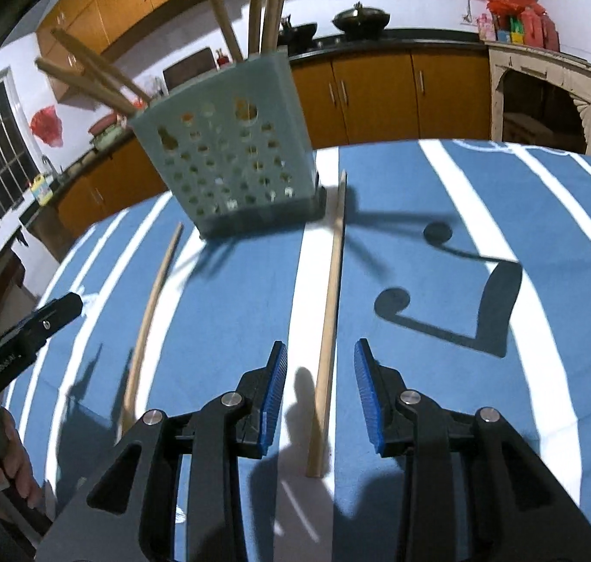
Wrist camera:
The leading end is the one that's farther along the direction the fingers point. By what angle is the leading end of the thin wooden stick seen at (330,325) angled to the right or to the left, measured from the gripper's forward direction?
To the right by 7 deg.

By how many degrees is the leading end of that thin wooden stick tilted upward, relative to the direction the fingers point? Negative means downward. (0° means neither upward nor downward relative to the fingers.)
36

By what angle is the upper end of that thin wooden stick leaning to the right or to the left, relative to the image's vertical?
To the right by 5 deg.

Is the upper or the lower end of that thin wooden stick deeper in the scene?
The upper end.

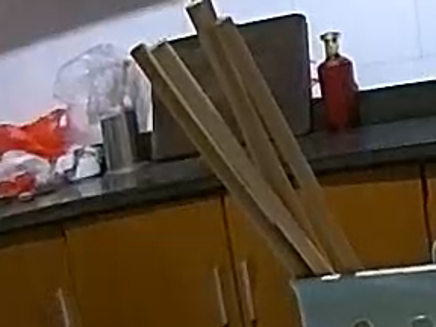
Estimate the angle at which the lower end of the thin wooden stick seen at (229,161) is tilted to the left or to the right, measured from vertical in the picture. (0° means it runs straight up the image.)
To the right by 36 deg.

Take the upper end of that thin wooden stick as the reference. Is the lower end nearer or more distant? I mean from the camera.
More distant.

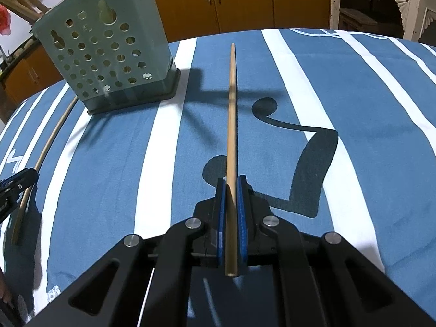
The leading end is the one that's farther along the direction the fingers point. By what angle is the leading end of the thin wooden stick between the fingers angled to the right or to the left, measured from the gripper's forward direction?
To the right by 1 deg.

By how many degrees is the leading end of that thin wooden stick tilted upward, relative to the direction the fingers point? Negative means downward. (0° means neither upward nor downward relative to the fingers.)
32

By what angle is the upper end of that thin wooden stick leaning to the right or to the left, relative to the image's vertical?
0 deg.

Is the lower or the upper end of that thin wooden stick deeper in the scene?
The upper end.

